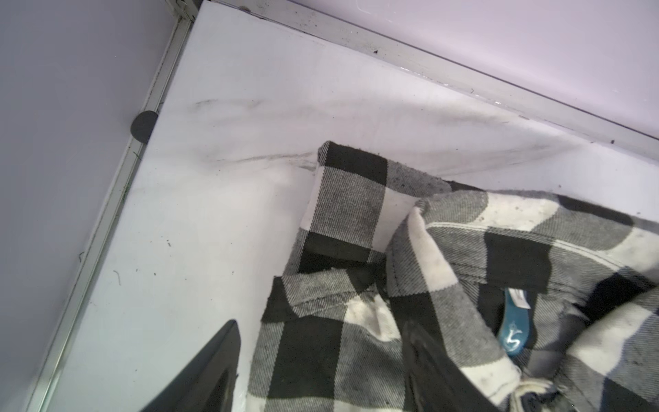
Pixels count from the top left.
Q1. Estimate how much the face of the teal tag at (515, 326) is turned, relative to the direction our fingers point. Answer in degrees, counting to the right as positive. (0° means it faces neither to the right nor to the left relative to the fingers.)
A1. 1

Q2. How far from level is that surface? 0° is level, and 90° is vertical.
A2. 5 degrees

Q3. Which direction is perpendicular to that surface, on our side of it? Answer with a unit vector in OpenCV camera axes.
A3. x=0.05, y=-0.15, z=-0.99

